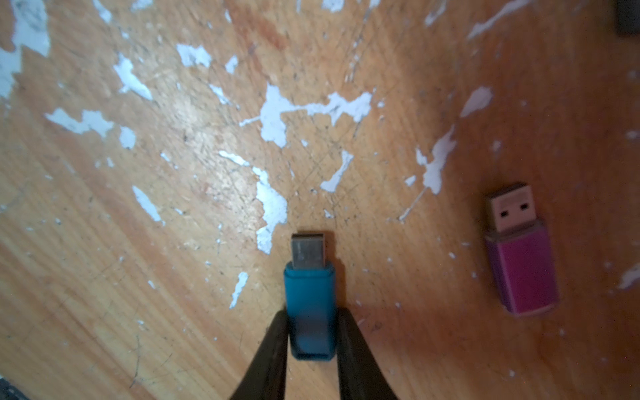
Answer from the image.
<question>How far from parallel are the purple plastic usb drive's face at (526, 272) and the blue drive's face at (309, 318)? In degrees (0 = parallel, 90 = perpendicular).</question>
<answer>3°</answer>
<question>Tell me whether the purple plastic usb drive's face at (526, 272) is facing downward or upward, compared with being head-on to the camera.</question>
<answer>down</answer>
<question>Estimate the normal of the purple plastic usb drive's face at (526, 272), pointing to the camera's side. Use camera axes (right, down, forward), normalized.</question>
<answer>(0.01, 0.28, -0.96)</answer>
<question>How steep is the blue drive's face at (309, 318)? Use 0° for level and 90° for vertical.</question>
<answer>4°</answer>
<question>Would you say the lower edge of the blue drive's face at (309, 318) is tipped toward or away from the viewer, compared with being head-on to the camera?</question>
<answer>away</answer>
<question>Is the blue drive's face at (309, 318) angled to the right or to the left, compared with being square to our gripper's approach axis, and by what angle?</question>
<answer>left by 3°</answer>
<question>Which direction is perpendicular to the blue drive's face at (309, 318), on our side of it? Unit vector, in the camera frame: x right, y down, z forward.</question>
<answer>(-0.04, 0.27, -0.96)</answer>
